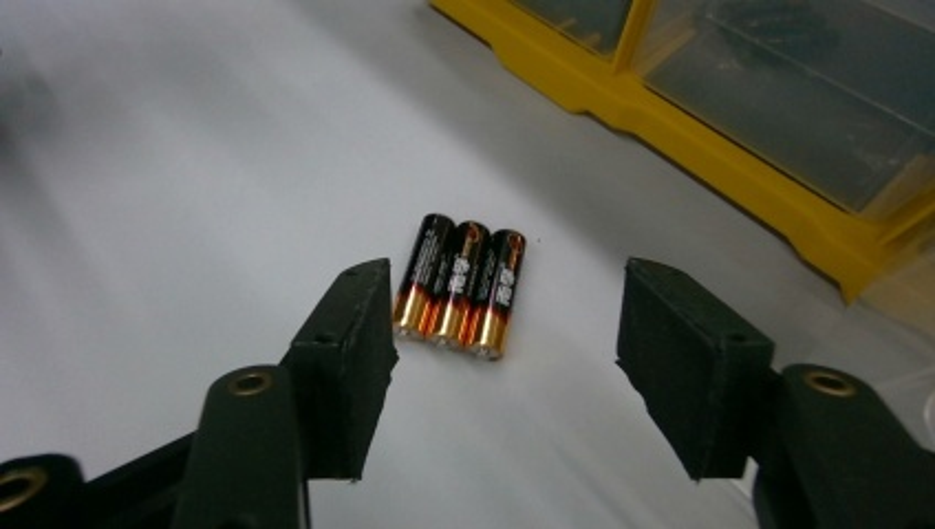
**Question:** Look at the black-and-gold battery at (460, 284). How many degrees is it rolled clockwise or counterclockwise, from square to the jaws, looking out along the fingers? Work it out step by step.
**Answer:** Ends: upper (475, 222); lower (445, 347)
Axis, lower to upper (right, down, forward): x=0.21, y=-0.88, z=0.42
Fingers: x=-0.01, y=-0.31, z=0.95
Result: CW by 16°.

